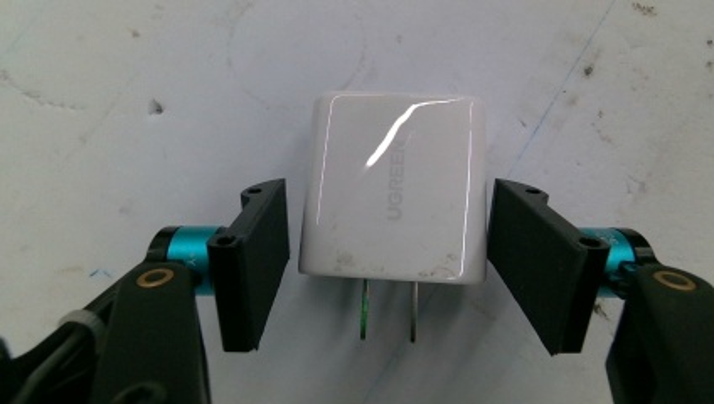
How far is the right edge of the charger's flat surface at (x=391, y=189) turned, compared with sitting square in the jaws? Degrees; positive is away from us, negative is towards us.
-4

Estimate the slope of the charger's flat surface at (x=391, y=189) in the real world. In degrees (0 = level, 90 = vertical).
2 degrees.

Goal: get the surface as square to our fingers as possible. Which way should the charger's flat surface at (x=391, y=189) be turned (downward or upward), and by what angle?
Turn it 28 degrees downward.

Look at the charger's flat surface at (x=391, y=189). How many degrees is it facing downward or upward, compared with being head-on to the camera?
12 degrees upward.

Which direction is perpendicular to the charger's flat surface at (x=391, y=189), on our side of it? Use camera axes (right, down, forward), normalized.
(-0.06, -0.18, -0.98)

